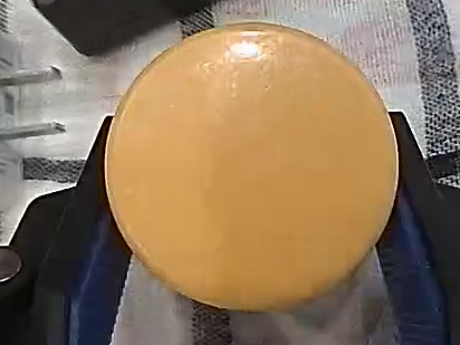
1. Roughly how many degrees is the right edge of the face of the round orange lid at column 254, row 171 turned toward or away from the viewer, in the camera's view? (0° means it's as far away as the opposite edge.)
Toward the viewer by 4°
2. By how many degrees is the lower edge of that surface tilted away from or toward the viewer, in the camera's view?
Toward the viewer by 2°
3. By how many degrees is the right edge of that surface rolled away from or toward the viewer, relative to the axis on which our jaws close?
Toward the viewer by 5°
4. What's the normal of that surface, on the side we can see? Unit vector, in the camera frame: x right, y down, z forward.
(-0.11, -0.03, -0.99)
